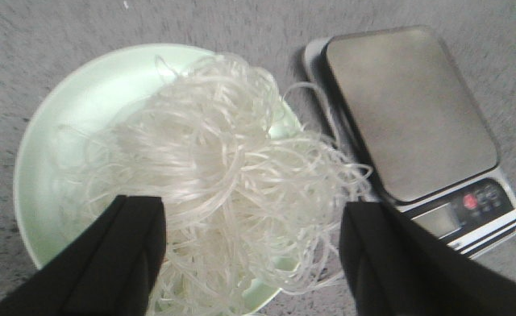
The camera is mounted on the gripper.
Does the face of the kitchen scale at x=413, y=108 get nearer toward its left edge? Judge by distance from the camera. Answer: yes
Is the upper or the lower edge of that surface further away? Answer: the upper edge
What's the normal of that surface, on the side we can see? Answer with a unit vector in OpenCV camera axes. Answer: (0.37, -0.31, -0.87)
